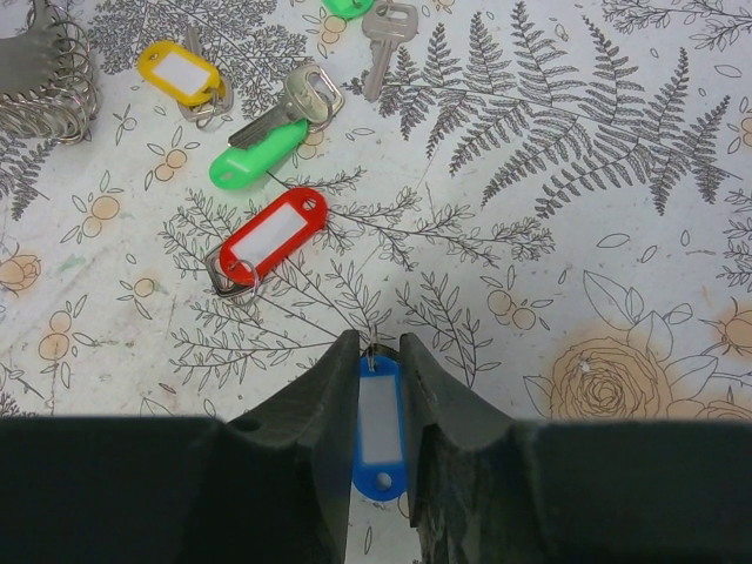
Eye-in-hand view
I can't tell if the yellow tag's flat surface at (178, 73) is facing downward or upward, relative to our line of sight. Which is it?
upward
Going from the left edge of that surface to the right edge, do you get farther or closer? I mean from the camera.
closer
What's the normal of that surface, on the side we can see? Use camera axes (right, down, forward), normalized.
x=-0.21, y=-0.28, z=-0.94
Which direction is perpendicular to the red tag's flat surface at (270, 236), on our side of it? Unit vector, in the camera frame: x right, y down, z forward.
x=-0.11, y=-0.33, z=-0.94
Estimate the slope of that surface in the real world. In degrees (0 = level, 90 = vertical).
3 degrees
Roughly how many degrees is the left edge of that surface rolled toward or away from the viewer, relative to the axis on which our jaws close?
away from the viewer by 5 degrees
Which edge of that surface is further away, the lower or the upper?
the upper edge
